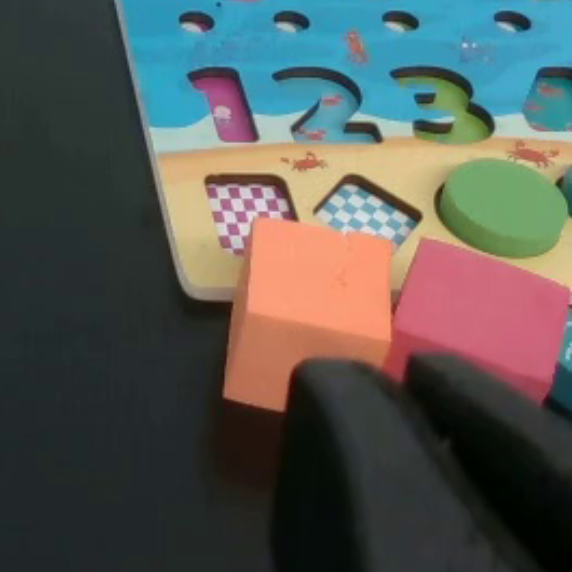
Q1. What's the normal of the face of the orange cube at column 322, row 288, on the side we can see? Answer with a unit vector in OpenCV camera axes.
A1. (0.21, -0.68, -0.70)

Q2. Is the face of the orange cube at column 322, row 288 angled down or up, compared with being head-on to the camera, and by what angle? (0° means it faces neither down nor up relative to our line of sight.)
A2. up by 44 degrees

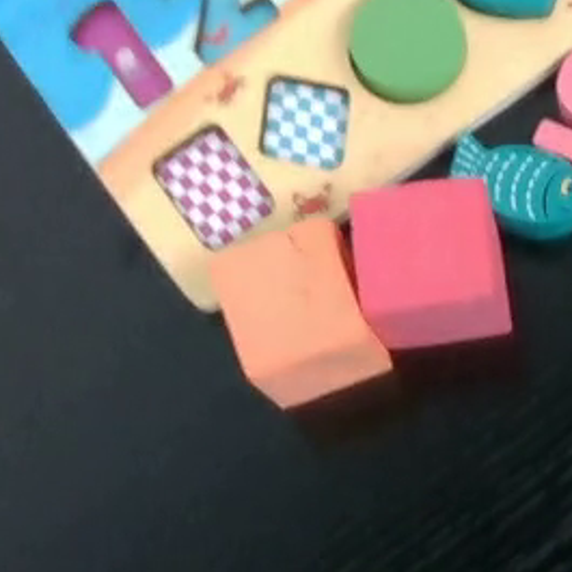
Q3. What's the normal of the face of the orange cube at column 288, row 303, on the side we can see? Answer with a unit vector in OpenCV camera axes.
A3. (-0.22, -0.34, -0.91)

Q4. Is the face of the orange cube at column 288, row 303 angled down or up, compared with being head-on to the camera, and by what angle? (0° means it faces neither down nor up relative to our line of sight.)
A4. up by 20 degrees

